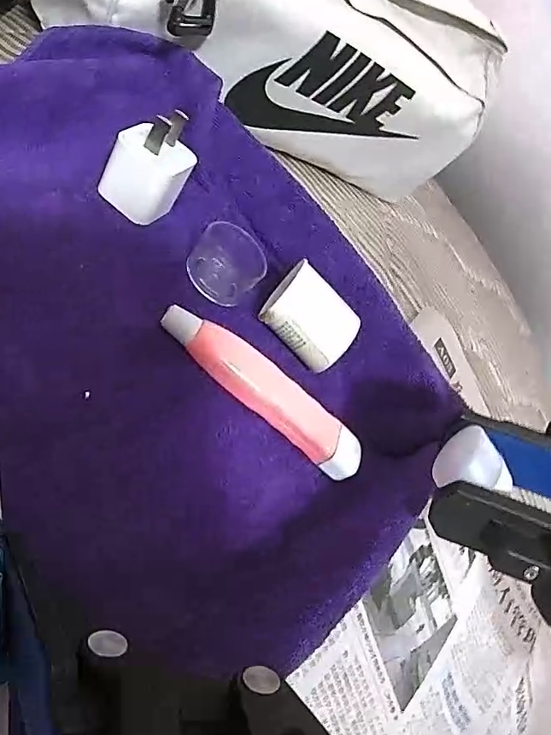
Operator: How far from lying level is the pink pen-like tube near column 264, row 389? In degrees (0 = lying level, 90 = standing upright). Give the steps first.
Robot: Ends: right column 356, row 472; left column 165, row 312
Axis, left to right (right, down, forward): (0.76, 0.58, 0.29)
Up: (0.61, -0.47, -0.64)
Result: 1°
